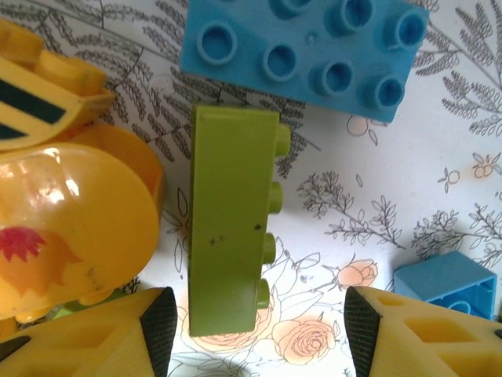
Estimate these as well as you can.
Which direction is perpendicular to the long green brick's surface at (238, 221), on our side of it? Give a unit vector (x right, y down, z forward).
[0.22, 0.30, -0.93]

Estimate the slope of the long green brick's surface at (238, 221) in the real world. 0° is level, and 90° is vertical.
2 degrees

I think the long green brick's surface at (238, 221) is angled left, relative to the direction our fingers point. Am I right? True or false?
False

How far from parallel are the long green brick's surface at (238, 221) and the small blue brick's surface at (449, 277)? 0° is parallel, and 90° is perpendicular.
89 degrees

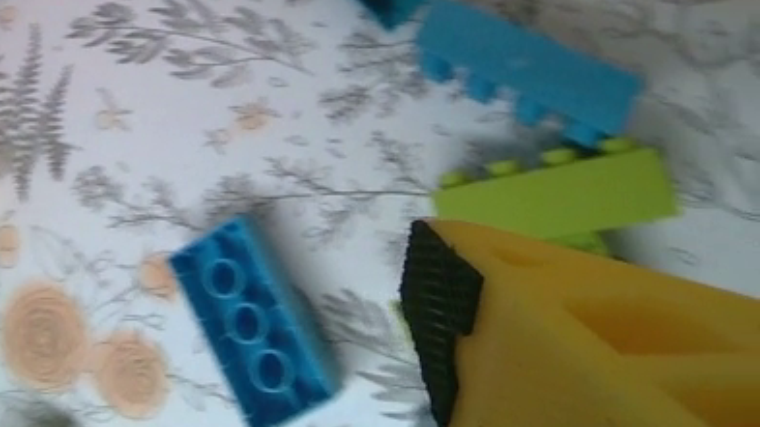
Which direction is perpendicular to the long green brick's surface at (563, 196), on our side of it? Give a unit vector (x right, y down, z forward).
[-0.14, 0.01, -0.99]

